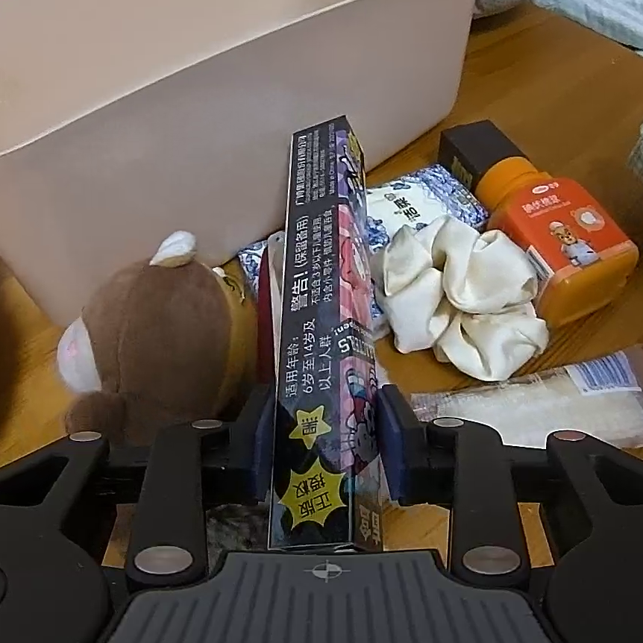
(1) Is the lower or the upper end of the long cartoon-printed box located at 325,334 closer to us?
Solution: Lower.
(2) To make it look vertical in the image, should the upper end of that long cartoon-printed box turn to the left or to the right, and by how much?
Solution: Turn it 1 degree left.
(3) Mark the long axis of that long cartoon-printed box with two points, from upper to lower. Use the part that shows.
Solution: 327,117 and 323,550
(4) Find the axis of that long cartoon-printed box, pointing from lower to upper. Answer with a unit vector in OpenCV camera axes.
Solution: x=0.01, y=-0.79, z=0.62
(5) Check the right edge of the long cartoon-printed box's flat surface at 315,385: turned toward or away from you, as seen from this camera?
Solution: Toward.
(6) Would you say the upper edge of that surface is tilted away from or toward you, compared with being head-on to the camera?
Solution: Away.
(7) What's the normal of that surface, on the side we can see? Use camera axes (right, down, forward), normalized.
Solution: x=-0.37, y=-0.58, z=-0.73
